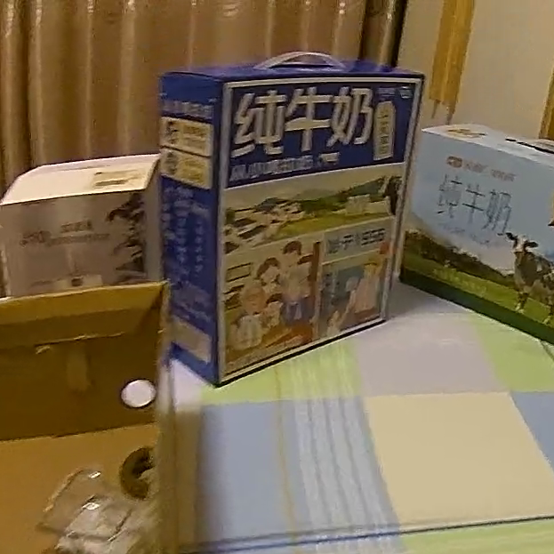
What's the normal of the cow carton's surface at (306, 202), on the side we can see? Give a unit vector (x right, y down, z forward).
(0.62, 0.32, -0.72)

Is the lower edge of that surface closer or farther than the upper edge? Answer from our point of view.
farther

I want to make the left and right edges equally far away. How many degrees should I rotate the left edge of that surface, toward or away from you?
turn it 41° away from me

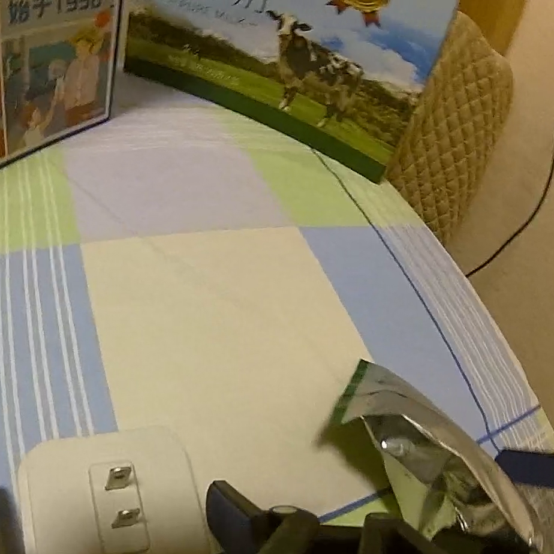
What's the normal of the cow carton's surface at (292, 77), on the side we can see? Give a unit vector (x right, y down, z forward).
(-0.35, 0.53, -0.77)

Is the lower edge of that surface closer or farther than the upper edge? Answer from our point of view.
farther

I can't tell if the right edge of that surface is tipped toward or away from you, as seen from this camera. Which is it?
toward

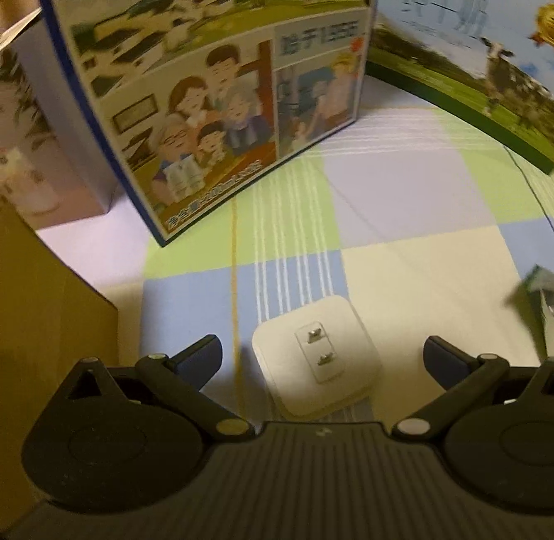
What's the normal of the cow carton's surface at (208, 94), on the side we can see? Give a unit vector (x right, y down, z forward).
(0.65, 0.65, -0.39)

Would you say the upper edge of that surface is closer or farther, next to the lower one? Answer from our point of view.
closer

